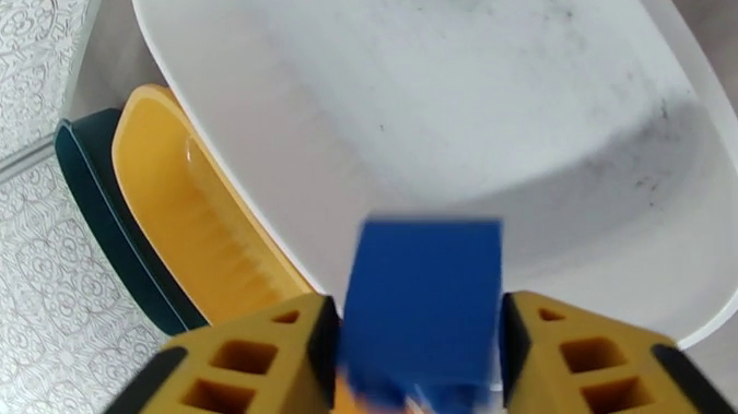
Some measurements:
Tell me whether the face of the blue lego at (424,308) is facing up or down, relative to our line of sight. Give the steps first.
Normal (right, down, forward): [-0.16, -0.58, -0.80]
Result: up

